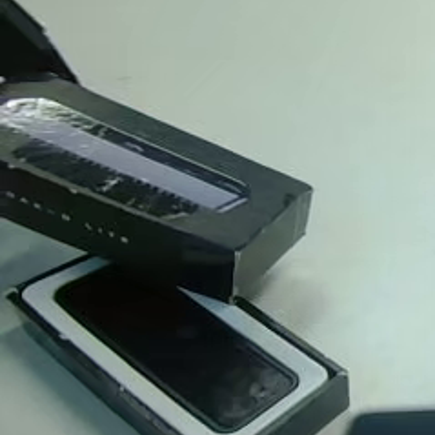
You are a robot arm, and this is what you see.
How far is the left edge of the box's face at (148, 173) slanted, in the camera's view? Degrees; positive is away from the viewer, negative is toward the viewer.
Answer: 3
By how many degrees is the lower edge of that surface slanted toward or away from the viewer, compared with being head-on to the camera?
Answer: 55 degrees toward the viewer
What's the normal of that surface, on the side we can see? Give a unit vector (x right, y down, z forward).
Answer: x=0.00, y=-0.78, z=-0.63
